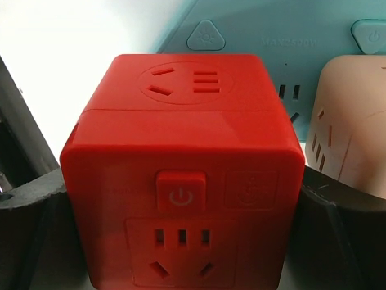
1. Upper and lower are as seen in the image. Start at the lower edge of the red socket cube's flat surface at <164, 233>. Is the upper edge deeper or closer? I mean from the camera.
closer
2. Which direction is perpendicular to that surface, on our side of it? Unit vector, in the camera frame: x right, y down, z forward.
(0.01, 0.55, -0.84)
